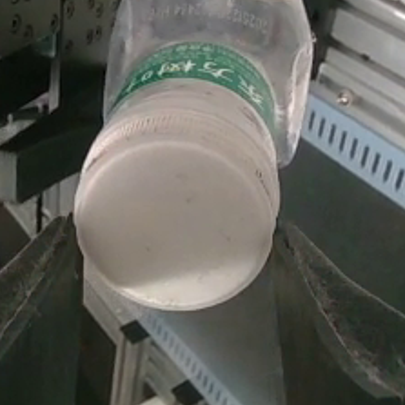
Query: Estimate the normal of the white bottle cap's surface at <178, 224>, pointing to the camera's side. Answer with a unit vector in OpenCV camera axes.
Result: x=-0.08, y=0.33, z=-0.94
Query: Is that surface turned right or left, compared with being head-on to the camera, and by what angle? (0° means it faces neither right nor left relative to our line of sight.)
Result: left by 7 degrees
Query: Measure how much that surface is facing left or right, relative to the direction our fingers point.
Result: left by 7 degrees
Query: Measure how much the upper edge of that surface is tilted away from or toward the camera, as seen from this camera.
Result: toward by 21 degrees
